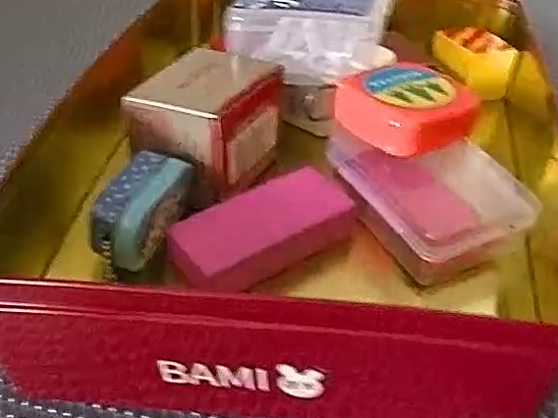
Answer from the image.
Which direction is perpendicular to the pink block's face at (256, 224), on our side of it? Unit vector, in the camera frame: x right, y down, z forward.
(0.03, -0.67, -0.74)
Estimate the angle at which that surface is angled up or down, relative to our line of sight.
41° up
